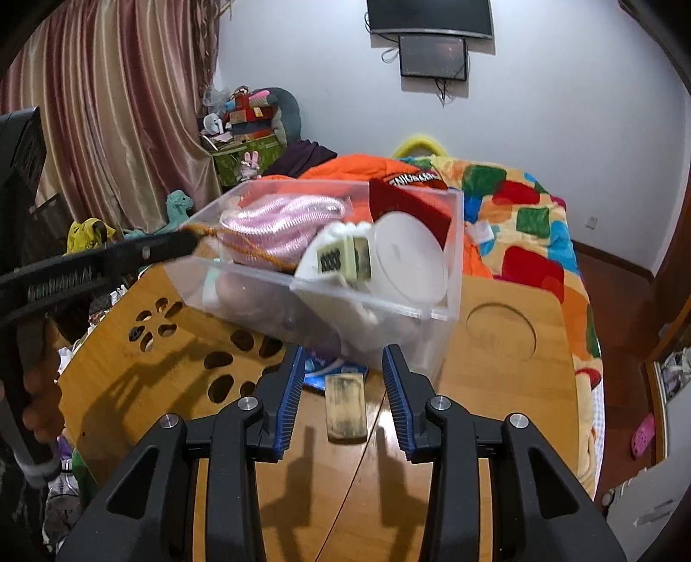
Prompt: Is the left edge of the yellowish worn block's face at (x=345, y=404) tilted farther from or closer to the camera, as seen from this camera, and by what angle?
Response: farther by 12°

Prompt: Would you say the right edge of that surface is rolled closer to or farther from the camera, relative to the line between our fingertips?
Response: closer

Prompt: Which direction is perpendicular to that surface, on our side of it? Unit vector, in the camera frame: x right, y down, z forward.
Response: (-0.21, -0.53, -0.82)

